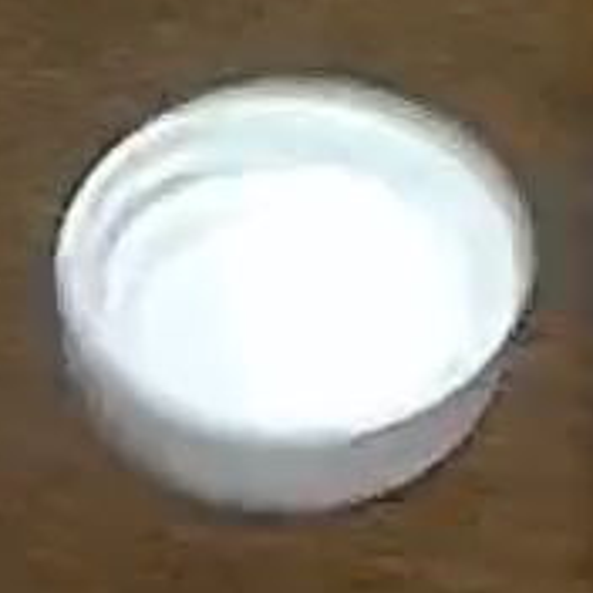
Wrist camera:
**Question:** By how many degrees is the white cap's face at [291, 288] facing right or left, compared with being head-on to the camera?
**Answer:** right by 1 deg

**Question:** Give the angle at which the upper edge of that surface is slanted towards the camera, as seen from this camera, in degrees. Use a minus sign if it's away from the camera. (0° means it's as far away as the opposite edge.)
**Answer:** -37

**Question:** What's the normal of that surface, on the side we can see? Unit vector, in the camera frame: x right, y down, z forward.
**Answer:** x=0.01, y=-0.60, z=-0.80

